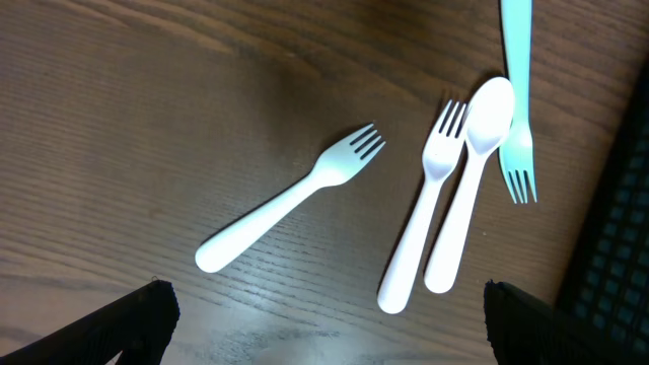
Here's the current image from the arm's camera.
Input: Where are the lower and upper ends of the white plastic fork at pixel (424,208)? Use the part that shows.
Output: (389,313) and (458,102)
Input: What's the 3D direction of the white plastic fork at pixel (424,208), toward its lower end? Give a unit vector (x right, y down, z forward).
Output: x=-0.29, y=0.95, z=0.08
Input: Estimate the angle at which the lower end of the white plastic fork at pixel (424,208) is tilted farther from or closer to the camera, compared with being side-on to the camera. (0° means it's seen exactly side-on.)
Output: 4 degrees farther.
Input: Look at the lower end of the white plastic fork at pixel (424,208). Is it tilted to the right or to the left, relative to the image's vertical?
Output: Left.
